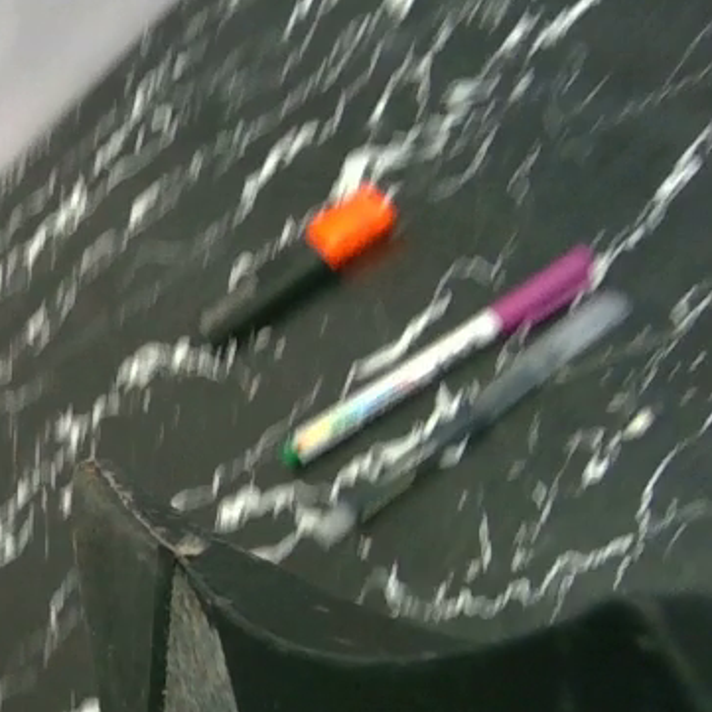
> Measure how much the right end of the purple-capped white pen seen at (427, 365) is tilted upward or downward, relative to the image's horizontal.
32° up
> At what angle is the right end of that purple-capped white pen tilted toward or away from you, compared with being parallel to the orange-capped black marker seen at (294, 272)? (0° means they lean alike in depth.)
3° away
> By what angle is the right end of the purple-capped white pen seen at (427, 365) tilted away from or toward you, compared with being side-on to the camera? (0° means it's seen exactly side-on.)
7° away
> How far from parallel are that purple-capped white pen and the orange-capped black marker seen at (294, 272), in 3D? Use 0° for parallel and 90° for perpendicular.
4°
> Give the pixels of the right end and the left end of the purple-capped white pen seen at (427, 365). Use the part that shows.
(597, 259) and (281, 456)
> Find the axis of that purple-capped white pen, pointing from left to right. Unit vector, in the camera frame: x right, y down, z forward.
(0.81, -0.58, 0.07)
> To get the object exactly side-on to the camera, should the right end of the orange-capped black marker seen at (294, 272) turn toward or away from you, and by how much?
turn it 1° toward me
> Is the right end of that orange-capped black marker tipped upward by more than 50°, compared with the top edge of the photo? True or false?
false
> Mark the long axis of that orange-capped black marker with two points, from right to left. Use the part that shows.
(389, 200) and (207, 337)
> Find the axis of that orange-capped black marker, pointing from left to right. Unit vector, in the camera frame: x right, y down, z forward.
(0.80, -0.61, 0.01)
